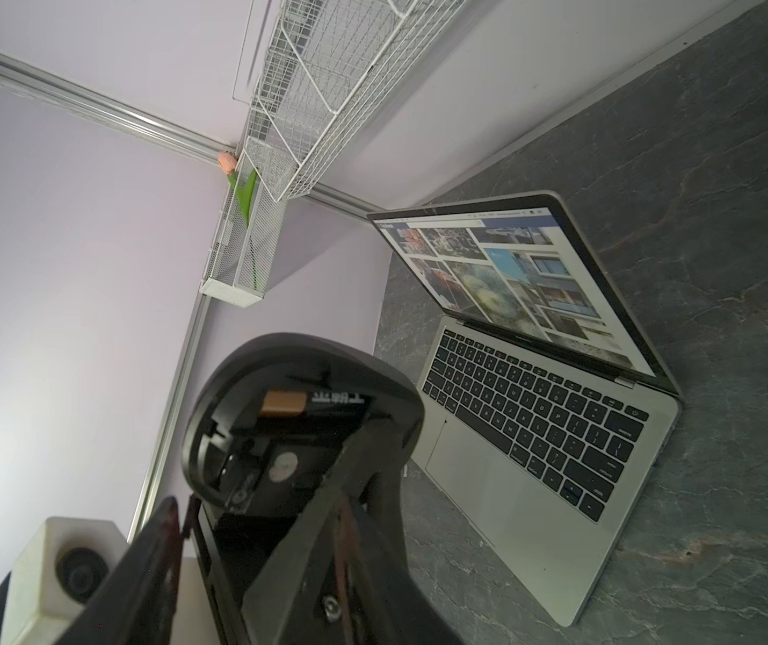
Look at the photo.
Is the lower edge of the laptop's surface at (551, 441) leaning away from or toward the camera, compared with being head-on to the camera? Toward the camera
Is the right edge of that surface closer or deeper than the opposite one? Closer
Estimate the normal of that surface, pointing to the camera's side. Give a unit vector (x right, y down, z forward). (-0.83, -0.26, -0.48)
